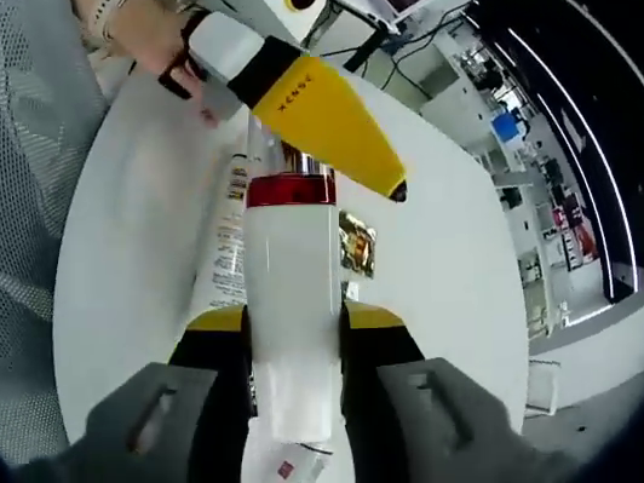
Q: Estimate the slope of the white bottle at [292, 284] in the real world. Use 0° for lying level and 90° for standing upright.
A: 17 degrees
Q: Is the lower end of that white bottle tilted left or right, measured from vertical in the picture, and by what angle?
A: right by 2 degrees
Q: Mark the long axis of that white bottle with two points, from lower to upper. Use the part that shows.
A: [298, 443] and [288, 121]
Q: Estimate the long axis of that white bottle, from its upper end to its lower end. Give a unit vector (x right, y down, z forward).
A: [0.03, 1.00, 0.04]
